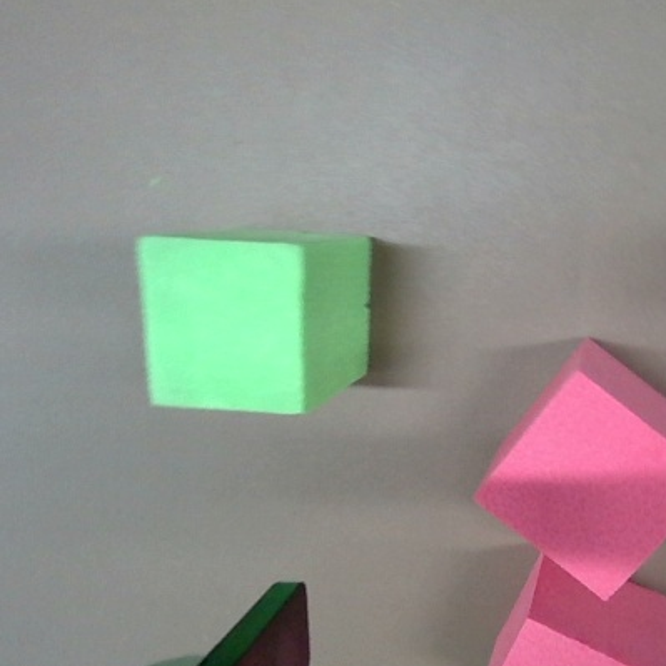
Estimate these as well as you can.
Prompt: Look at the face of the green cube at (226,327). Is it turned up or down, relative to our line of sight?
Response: Down.

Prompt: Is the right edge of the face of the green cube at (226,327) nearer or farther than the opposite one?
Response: Nearer.

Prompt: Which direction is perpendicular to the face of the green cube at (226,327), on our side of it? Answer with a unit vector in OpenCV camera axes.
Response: x=-0.41, y=0.18, z=-0.89

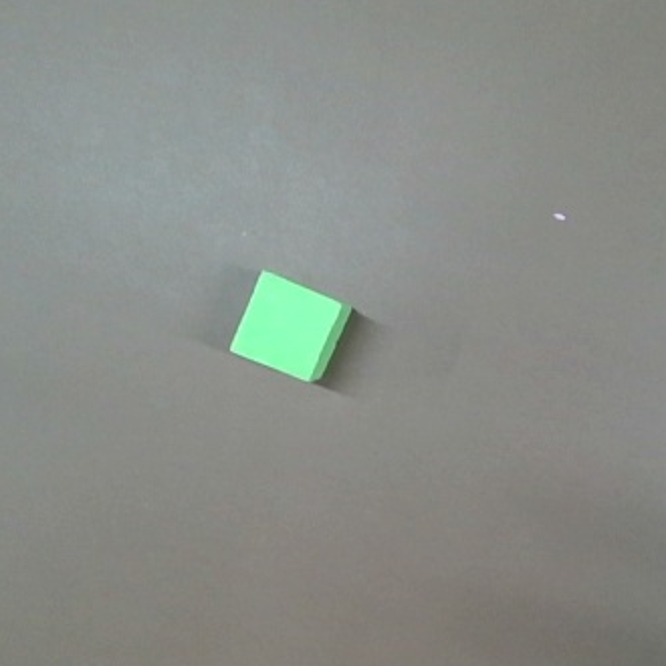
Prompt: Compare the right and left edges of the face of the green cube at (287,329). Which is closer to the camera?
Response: Right.

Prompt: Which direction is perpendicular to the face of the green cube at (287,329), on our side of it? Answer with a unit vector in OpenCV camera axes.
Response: x=-0.14, y=-0.01, z=-0.99

